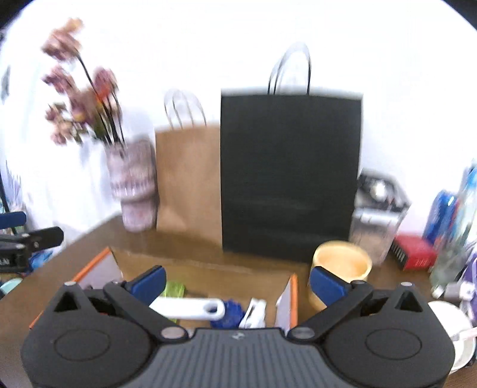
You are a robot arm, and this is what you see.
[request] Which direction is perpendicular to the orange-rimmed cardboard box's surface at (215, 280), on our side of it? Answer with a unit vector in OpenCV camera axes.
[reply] (-0.23, 0.24, -0.94)
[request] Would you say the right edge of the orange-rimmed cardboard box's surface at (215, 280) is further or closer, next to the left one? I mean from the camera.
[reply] closer
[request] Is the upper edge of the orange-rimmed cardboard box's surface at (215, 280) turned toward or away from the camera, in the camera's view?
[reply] toward
